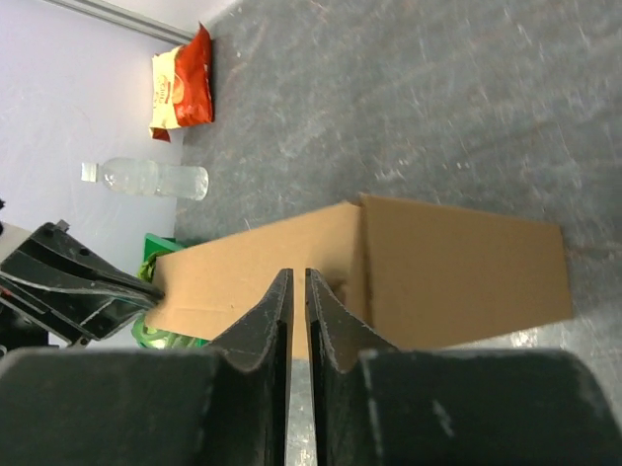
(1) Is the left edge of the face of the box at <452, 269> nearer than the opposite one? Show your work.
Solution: Normal (right, down, forward): (0.60, -0.13, -0.79)
Result: Yep
